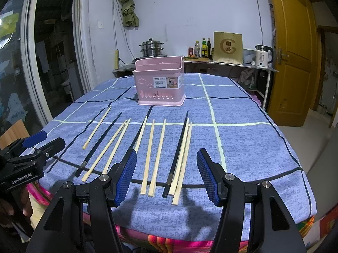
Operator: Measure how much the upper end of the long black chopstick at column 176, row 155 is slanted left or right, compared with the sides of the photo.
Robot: right by 15 degrees
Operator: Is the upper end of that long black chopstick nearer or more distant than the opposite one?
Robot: more distant
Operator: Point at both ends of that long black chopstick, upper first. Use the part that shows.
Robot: column 188, row 111 and column 163, row 198
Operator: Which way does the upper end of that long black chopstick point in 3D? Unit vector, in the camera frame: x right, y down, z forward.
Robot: x=0.24, y=-0.57, z=0.79
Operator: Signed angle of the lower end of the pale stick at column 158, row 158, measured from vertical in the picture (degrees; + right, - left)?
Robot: -11
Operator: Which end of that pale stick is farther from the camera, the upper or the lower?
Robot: the upper end
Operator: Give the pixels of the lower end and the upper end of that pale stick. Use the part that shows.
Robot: column 150, row 196 and column 165, row 119
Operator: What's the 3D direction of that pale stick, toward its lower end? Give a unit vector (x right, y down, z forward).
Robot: x=-0.08, y=0.57, z=-0.81
